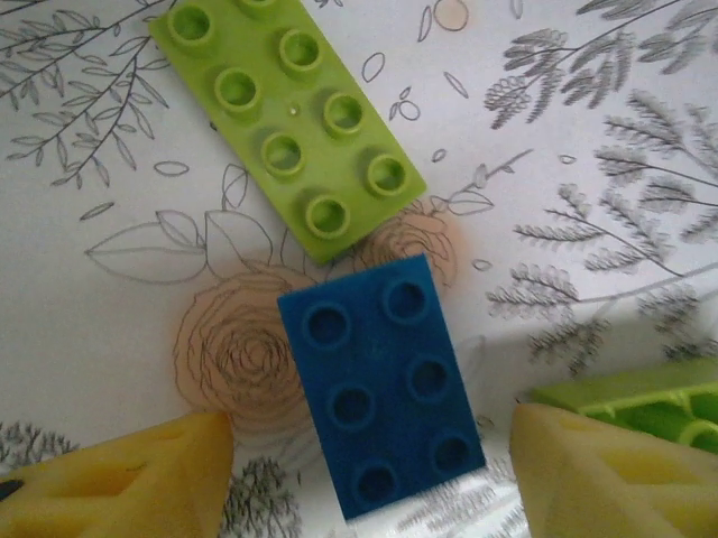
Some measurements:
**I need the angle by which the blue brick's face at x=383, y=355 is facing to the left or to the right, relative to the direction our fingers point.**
Right by 10 degrees

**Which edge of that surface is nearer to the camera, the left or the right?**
Left

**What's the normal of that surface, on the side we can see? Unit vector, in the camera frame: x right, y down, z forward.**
[0.12, -0.07, -0.99]

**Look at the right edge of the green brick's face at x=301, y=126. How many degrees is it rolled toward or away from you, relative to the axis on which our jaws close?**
Away by 7 degrees

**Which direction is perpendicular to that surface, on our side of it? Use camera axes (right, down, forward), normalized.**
[0.10, 0.01, -1.00]

